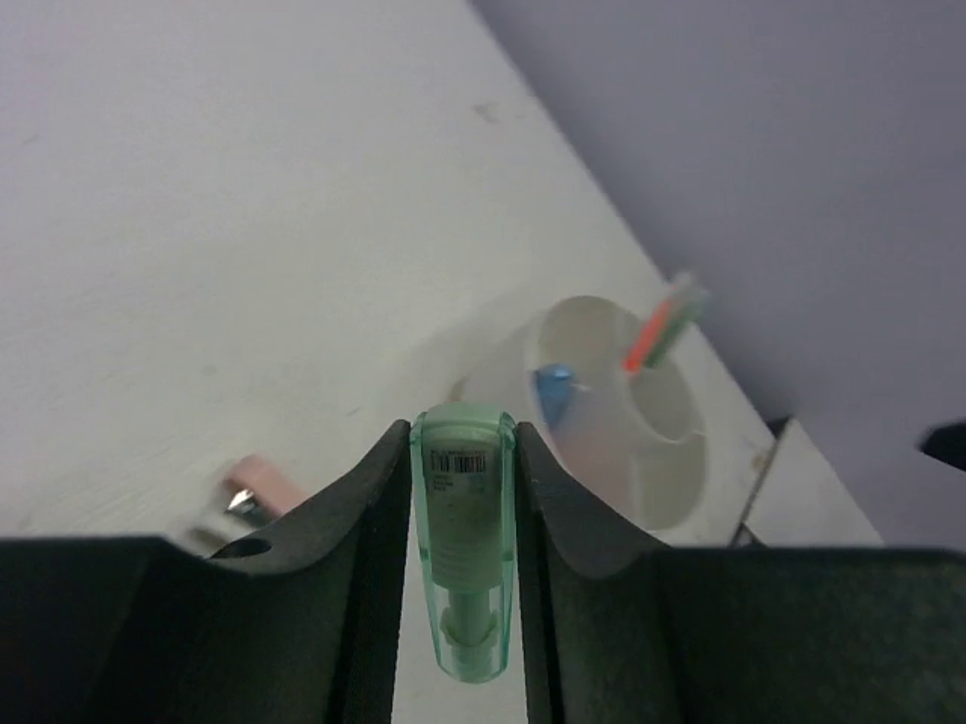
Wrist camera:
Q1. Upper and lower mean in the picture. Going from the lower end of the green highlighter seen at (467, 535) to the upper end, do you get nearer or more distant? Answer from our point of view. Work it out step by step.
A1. Ends: upper (464, 403); lower (470, 683)
Axis, lower to upper (right, down, forward): (-0.01, -0.93, -0.38)
Result: nearer

